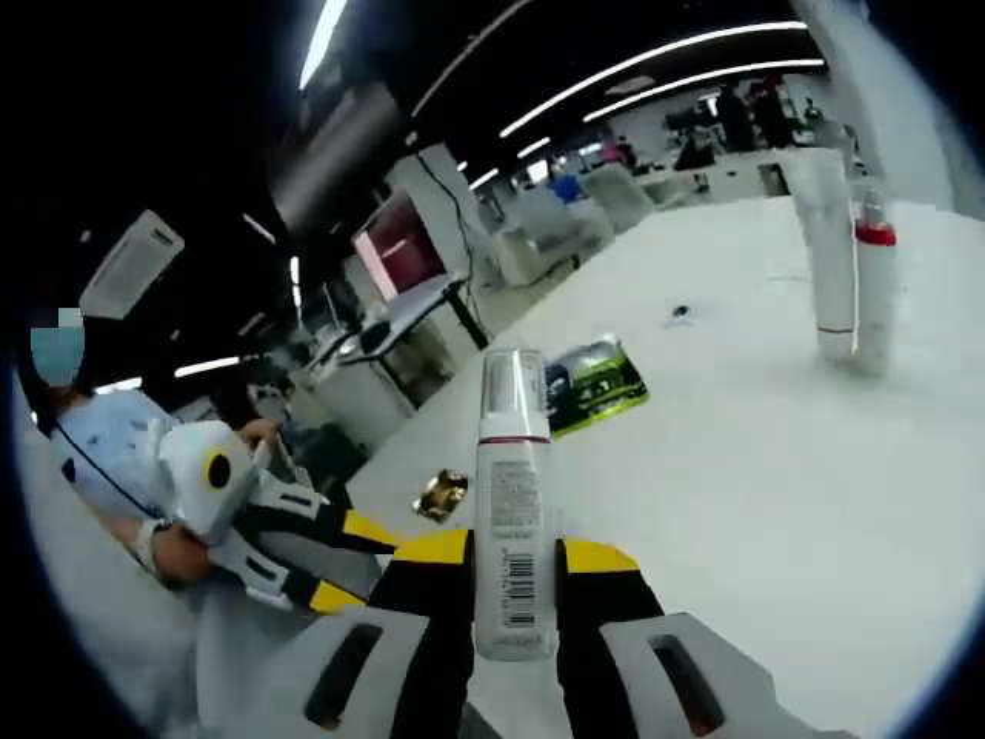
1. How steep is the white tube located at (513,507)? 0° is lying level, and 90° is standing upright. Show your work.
Ends: upper (512,350); lower (515,661)
Axis, lower to upper (right, down, forward): [0.02, -0.86, 0.51]
Up: [-0.50, -0.78, -0.39]
Result: 27 deg
